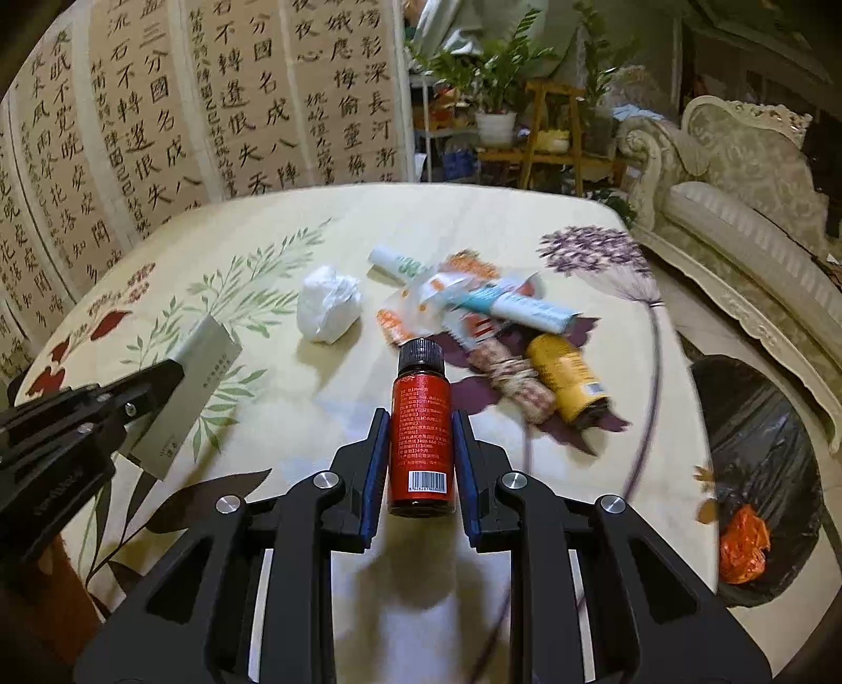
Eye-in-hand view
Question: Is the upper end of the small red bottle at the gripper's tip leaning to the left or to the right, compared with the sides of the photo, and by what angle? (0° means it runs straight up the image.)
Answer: To the right by 2 degrees.

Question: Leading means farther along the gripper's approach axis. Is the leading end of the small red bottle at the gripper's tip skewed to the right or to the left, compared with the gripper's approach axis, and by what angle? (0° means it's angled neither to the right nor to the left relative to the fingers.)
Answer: To the right by 1 degree.

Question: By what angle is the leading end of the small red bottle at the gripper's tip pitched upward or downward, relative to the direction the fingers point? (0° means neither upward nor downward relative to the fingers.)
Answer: Upward by 31 degrees.

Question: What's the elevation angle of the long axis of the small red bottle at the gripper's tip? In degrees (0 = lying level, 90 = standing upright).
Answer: 1 degree.

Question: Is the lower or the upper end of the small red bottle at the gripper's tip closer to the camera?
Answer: The lower end.

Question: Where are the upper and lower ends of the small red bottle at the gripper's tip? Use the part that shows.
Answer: (423, 337) and (418, 517)

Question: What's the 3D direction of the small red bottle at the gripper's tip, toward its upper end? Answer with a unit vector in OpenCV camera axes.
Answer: [0.02, -0.72, 0.70]

